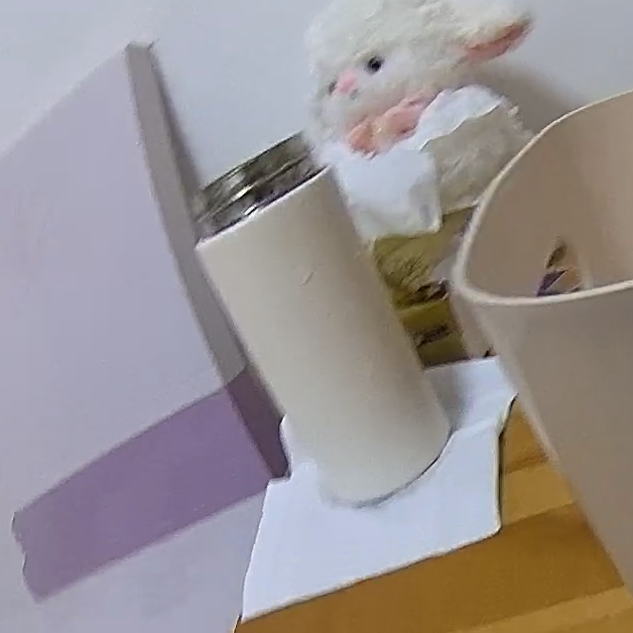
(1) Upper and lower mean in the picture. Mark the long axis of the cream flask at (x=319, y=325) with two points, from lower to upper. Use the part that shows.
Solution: (x=407, y=484) and (x=245, y=162)
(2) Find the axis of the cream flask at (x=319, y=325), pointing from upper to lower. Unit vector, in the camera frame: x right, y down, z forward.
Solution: (0.47, 0.84, 0.26)
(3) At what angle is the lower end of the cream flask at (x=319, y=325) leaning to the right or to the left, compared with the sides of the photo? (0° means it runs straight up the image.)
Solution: to the right by 27 deg
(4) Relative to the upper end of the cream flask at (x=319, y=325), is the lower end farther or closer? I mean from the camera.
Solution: farther
